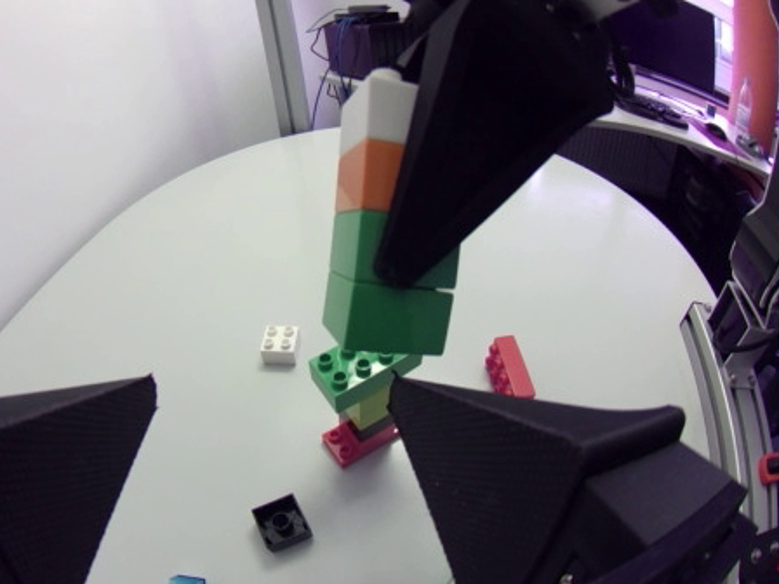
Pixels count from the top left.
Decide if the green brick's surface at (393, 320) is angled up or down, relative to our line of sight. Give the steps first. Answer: Normal (right, down, forward): x=0.34, y=0.16, z=-0.93
Result: Down
